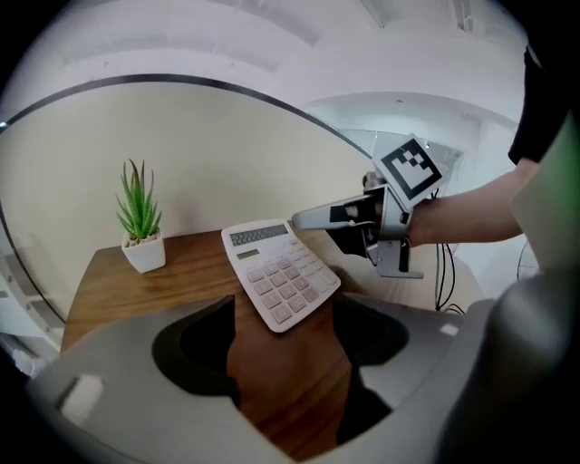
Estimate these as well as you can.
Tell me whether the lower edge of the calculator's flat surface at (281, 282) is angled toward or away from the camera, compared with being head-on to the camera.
Toward.

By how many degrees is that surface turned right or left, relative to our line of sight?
Right by 17 deg.

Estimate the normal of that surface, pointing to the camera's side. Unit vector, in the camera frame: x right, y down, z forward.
[0.30, -0.75, -0.59]

